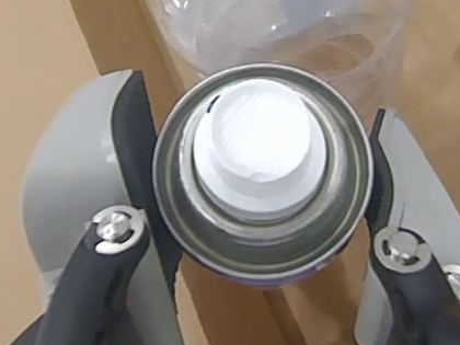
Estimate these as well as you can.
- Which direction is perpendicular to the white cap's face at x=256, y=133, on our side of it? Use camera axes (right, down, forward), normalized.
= [-0.08, -0.20, -0.98]
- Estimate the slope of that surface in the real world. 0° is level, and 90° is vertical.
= 10 deg
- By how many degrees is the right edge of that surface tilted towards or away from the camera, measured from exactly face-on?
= Towards the camera by 2 deg
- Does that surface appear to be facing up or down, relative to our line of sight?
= Up
